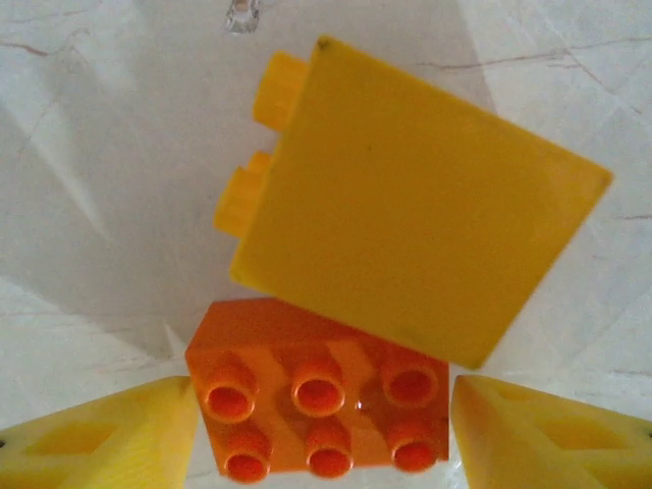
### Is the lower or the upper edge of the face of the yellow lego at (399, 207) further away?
lower

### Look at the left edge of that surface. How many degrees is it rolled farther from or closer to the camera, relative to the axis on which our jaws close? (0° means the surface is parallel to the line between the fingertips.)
1° farther

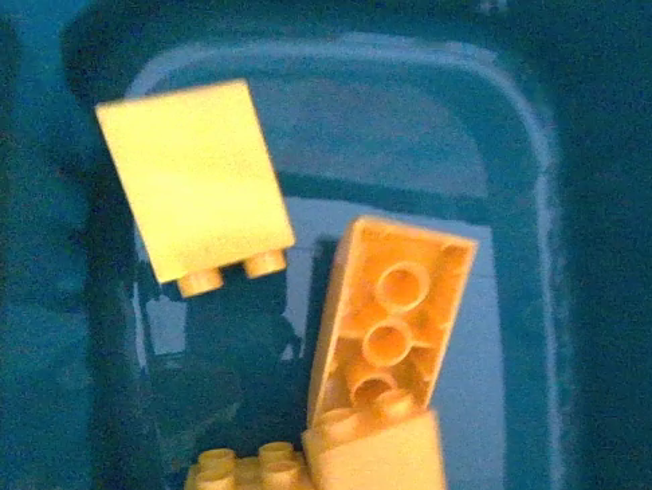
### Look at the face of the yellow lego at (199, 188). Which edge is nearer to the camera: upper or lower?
lower

